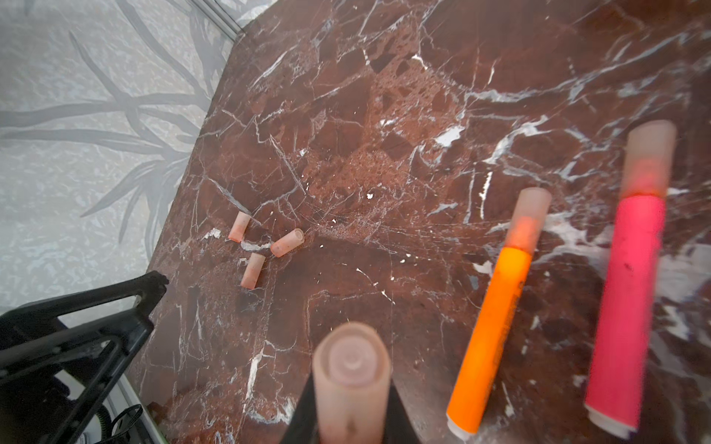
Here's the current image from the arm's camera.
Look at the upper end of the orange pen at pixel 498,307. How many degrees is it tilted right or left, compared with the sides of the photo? Right by 19 degrees
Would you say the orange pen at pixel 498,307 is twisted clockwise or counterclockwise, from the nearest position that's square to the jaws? Clockwise
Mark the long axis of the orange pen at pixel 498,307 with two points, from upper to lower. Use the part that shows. 538,187 and 455,434
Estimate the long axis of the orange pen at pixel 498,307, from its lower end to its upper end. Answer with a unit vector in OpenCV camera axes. x=0.39, y=-0.92, z=0.11
